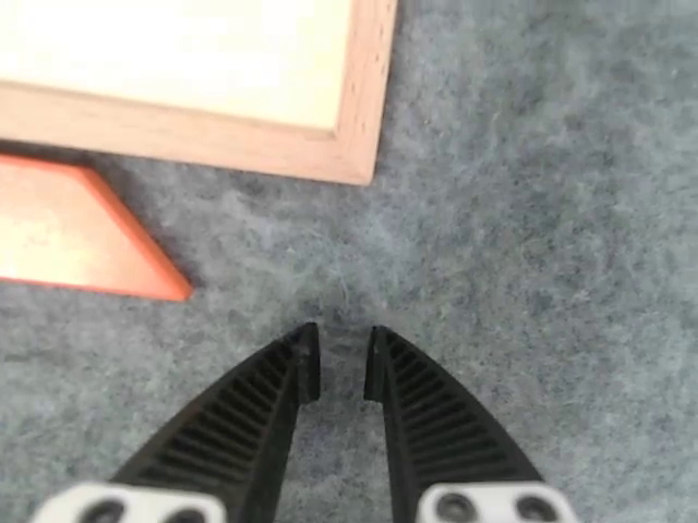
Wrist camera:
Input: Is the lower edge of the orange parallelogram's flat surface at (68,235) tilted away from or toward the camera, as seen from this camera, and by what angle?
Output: 9° away from the camera
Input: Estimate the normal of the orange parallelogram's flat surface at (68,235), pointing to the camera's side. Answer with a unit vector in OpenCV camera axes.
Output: (0.13, 0.20, -0.97)
